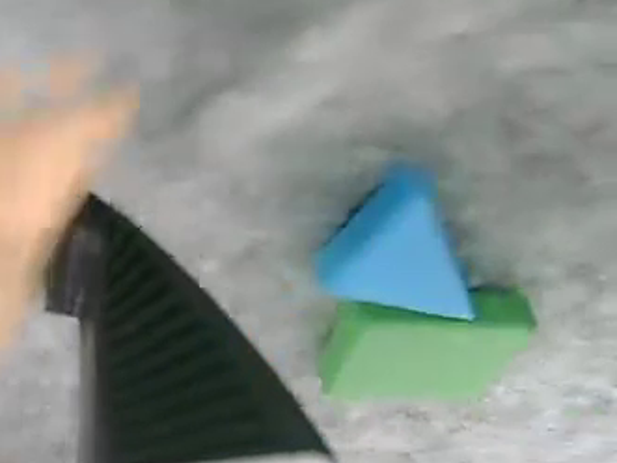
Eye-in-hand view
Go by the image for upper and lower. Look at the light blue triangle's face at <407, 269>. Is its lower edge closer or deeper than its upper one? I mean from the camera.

Deeper

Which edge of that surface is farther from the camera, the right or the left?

Right

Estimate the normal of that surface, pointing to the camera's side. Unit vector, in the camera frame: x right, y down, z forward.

(0.15, 0.78, -0.61)

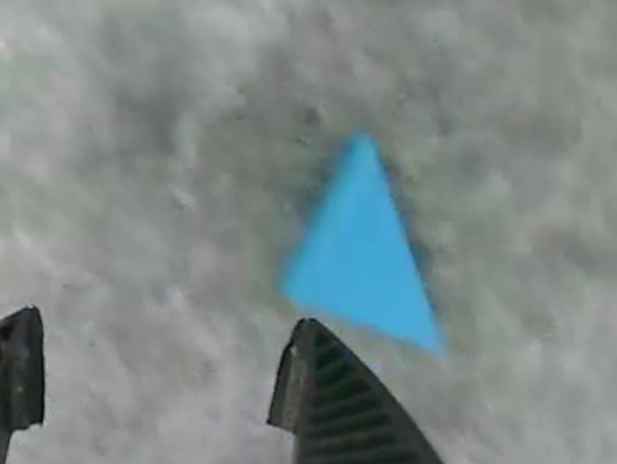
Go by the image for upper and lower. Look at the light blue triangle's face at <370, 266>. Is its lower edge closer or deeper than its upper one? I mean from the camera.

Deeper

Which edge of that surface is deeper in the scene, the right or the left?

Right

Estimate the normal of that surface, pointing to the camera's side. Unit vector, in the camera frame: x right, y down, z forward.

(0.29, 0.26, -0.92)

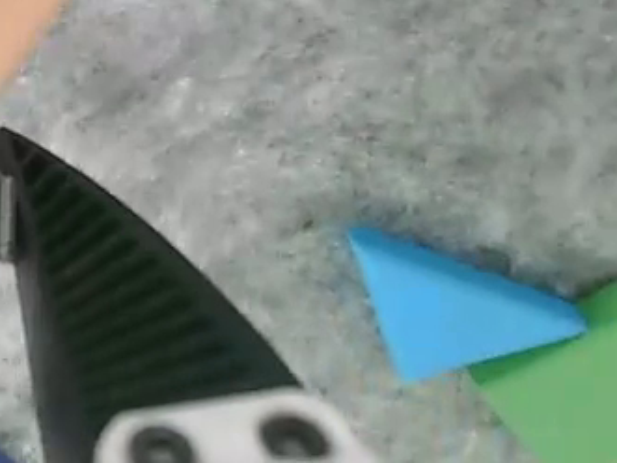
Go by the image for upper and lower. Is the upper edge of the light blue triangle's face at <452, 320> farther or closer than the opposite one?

Closer

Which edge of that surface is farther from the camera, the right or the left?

Right

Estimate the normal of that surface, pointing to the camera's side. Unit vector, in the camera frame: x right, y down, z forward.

(0.17, 0.60, -0.79)

